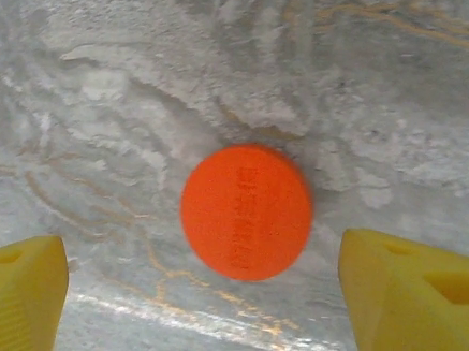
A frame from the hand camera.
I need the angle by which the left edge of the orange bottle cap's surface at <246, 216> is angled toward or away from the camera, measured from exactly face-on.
11° away.

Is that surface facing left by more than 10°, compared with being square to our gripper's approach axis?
Yep.

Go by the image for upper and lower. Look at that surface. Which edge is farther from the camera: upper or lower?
Lower.

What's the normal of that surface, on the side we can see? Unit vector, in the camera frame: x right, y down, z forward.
x=-0.21, y=0.14, z=-0.97

